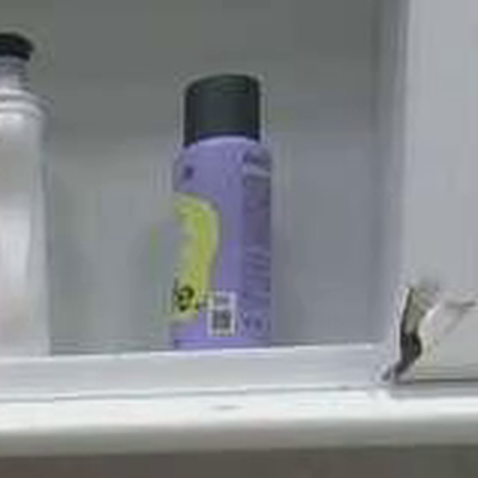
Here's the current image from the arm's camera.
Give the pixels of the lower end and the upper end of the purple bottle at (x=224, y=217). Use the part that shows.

(x=223, y=348) and (x=224, y=75)

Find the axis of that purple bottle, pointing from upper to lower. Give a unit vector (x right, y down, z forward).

(0.03, 0.95, -0.31)

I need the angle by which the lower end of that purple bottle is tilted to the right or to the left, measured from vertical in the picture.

0°

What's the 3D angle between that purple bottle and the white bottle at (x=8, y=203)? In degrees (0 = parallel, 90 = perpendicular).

2°

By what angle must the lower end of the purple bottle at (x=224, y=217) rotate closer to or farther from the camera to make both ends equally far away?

turn it farther from the camera by 19°

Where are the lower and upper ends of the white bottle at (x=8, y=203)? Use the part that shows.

(x=14, y=357) and (x=0, y=33)

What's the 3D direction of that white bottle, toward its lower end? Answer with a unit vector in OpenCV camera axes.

(0.07, 0.95, -0.30)

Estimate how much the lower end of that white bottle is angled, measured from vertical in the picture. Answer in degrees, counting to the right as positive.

2

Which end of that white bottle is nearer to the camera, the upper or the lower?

the lower end

